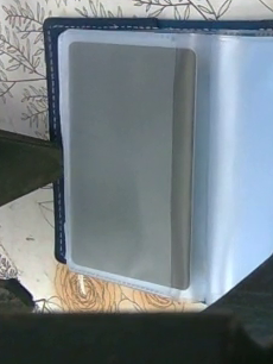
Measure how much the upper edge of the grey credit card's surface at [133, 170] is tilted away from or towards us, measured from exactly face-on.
towards by 13°
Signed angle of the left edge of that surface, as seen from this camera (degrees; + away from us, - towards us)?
43
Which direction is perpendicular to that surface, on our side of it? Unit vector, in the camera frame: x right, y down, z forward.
(-0.67, 0.18, -0.72)
